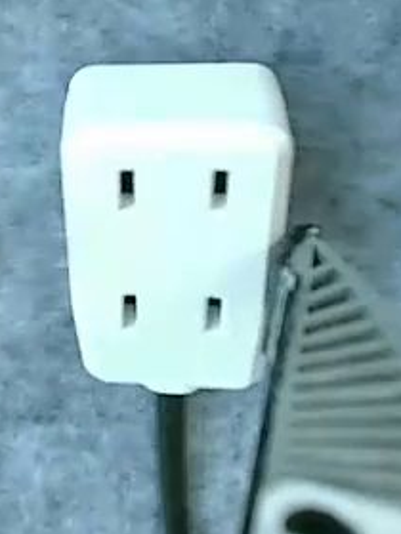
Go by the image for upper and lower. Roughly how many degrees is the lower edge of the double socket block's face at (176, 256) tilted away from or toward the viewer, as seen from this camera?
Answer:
39 degrees away
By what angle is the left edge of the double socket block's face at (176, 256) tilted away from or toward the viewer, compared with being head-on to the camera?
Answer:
0 degrees
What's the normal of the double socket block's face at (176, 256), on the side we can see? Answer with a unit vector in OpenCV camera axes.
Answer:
x=0.03, y=0.63, z=-0.78
